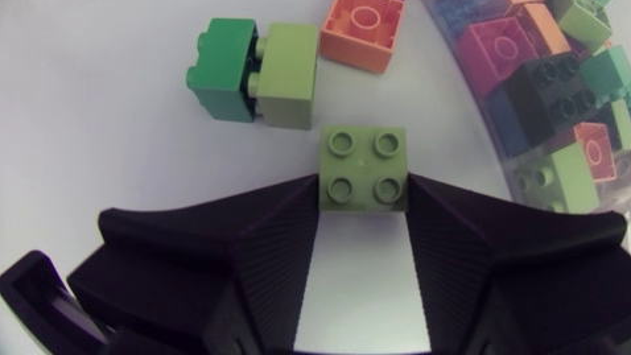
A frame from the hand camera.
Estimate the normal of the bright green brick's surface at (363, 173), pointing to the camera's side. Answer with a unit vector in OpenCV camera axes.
[-0.14, -0.09, -0.99]
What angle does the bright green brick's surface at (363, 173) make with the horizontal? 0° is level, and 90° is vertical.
10 degrees
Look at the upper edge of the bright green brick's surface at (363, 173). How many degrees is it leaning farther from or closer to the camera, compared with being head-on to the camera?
6 degrees farther
